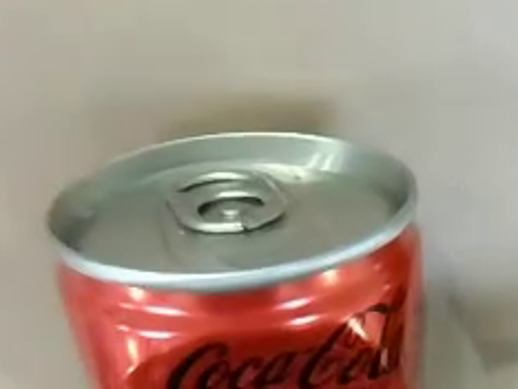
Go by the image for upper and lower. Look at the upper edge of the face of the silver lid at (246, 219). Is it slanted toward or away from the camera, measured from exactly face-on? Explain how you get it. Normal (right, down, forward): (-0.05, -0.90, -0.44)
Result: away from the camera
